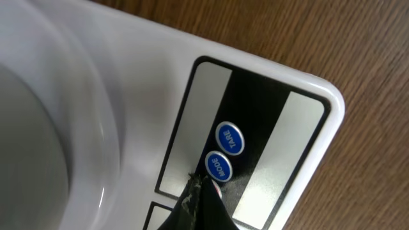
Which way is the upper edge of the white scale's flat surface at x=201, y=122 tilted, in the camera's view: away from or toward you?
toward me
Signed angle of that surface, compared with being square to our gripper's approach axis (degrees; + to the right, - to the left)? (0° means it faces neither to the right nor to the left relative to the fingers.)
-10
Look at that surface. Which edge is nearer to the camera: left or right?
the right edge
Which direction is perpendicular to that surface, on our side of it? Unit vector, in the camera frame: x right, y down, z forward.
[-0.18, 0.22, -0.96]
